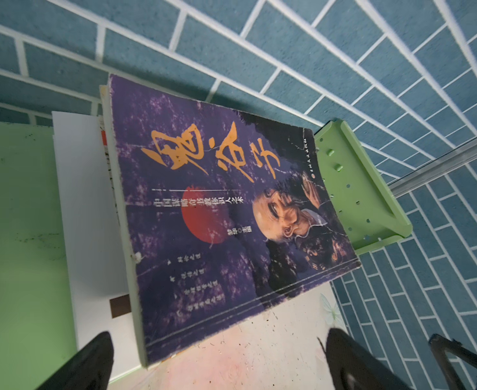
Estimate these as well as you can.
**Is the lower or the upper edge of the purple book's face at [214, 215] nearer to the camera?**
lower

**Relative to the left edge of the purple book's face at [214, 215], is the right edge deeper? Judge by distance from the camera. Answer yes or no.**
yes

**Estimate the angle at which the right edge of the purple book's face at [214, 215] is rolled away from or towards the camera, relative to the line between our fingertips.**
away by 32°

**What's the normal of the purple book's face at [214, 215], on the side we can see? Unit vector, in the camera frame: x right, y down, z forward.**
x=0.59, y=-0.42, z=-0.68

